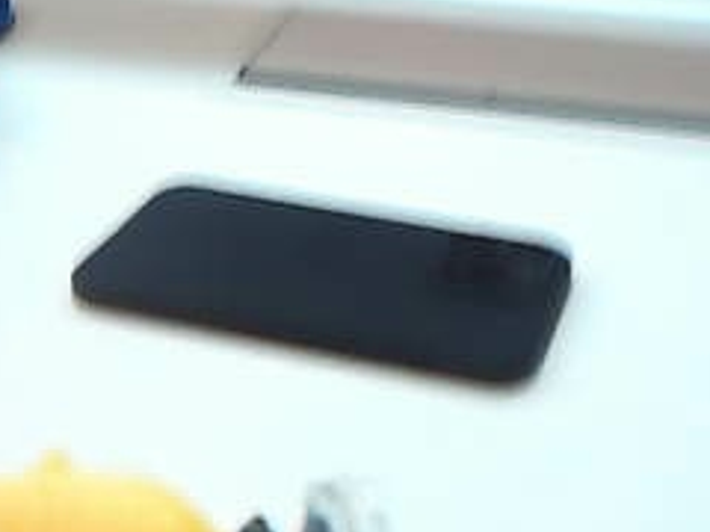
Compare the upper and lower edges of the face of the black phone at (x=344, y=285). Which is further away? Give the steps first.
Normal (right, down, forward): (-0.02, -0.84, -0.54)
Result: upper
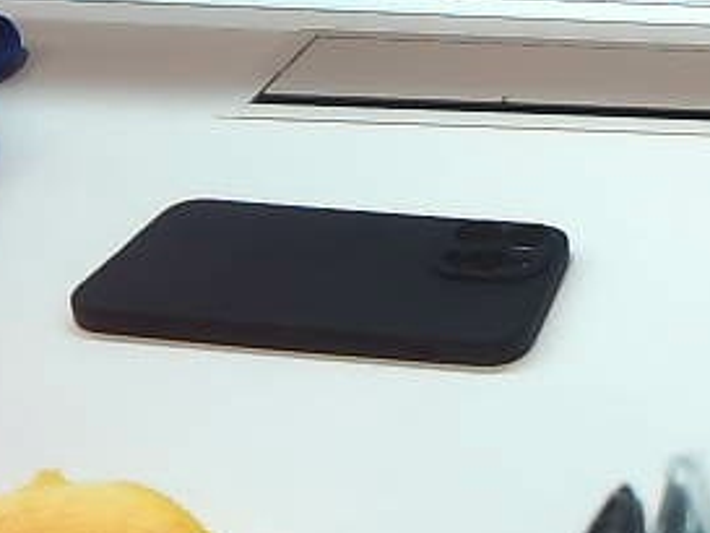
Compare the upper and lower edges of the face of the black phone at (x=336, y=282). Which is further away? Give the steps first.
Normal (right, down, forward): (-0.11, -0.84, -0.53)
Result: upper
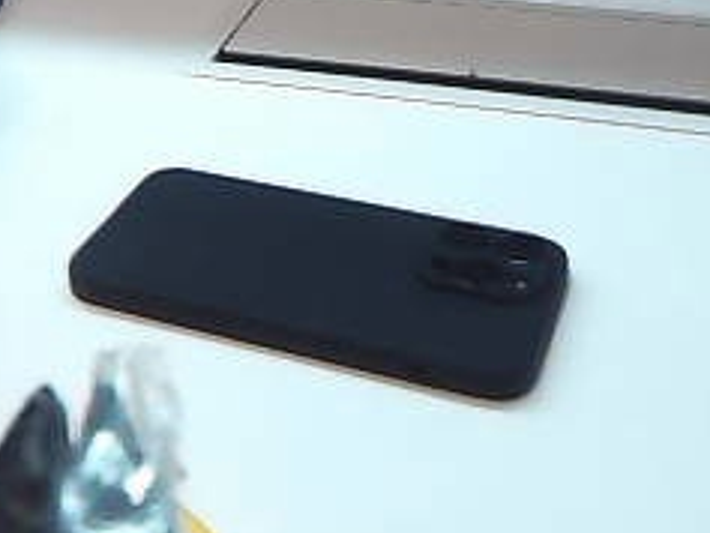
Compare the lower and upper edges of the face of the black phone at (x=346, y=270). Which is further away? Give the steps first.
Normal (right, down, forward): (-0.02, -0.82, -0.58)
Result: upper
